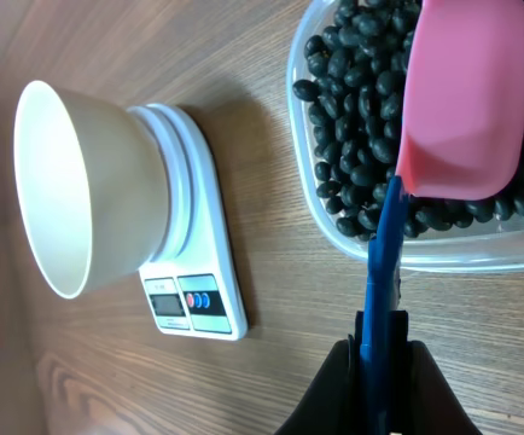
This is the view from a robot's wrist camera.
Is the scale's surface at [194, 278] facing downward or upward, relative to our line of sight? Down
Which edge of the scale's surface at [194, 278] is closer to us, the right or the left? Right
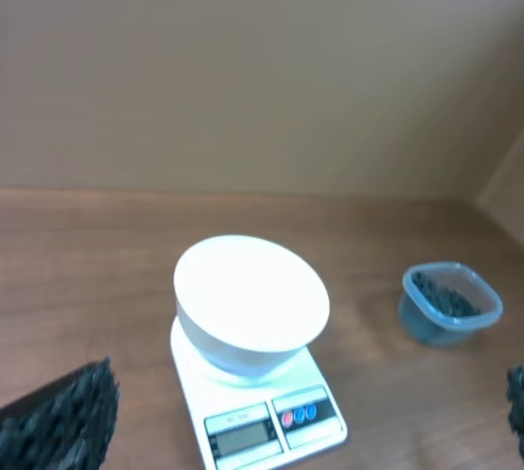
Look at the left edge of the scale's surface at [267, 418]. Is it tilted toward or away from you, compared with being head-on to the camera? Toward
